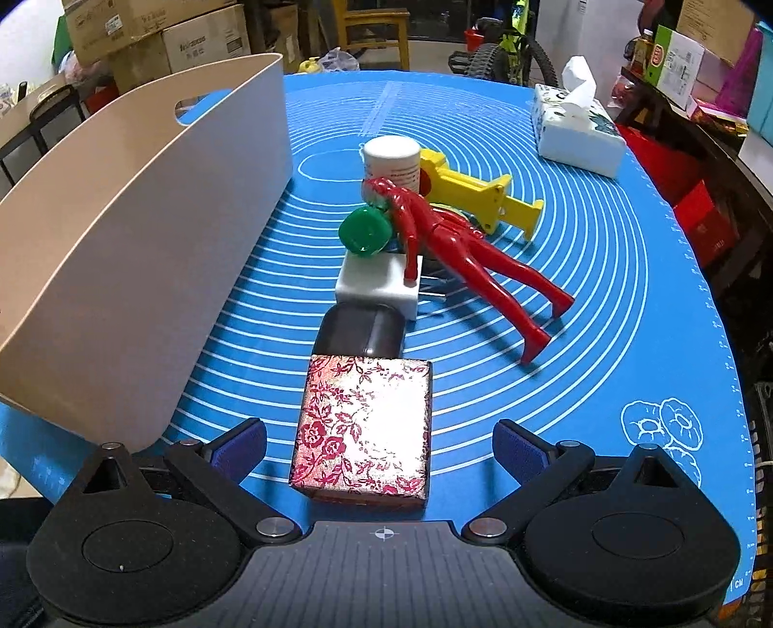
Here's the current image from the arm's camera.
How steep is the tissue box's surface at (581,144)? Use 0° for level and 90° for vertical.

88°

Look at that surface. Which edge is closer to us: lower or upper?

Upper

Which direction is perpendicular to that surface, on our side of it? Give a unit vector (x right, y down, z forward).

(-0.28, 0.76, -0.59)

